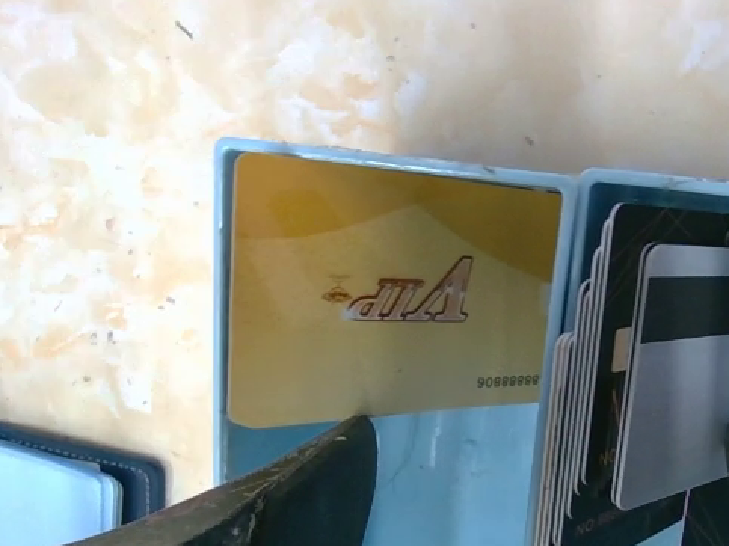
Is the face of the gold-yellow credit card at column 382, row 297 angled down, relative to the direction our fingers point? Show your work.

Normal (right, down, forward): x=0.20, y=0.26, z=-0.94
Fingers: x=0.20, y=-0.70, z=0.69
Result: no

